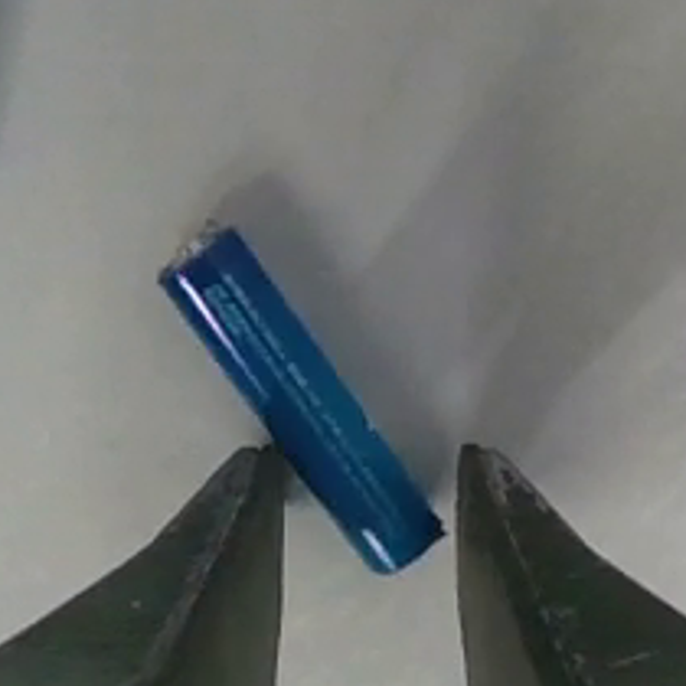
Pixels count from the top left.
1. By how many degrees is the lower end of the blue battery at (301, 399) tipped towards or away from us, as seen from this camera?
15° away.
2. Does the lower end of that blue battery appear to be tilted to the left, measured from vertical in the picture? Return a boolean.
False
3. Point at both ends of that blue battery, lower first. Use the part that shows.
(413, 559) and (189, 239)
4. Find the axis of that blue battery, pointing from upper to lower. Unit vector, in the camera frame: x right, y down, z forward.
[0.55, 0.80, 0.24]
